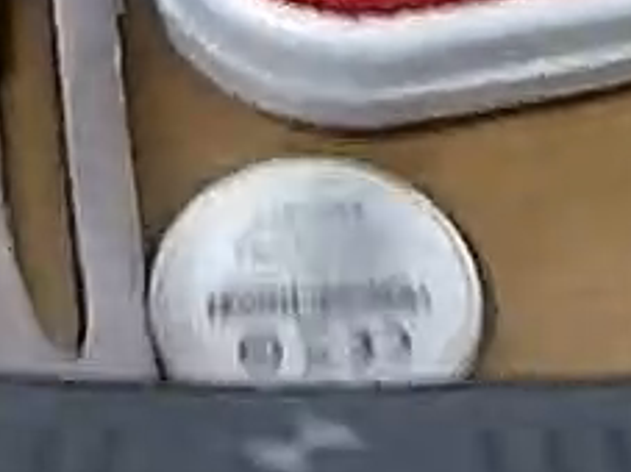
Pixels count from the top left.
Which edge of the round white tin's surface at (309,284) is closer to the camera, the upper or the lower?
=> The lower edge.
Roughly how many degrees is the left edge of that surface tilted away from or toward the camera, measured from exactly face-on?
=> Toward the camera by 2 degrees.
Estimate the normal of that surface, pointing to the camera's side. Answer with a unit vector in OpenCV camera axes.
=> x=0.04, y=-0.48, z=-0.88
